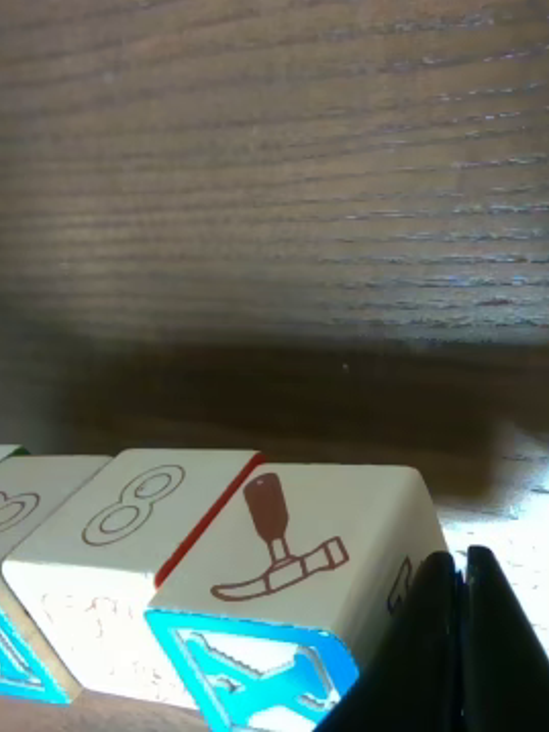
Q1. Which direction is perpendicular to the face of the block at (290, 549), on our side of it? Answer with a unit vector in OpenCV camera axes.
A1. (-0.29, -0.86, -0.42)

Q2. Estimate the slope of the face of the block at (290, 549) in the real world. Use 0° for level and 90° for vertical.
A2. 74°

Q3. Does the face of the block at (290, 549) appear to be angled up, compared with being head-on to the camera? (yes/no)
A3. yes

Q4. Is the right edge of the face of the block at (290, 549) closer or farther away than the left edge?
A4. closer

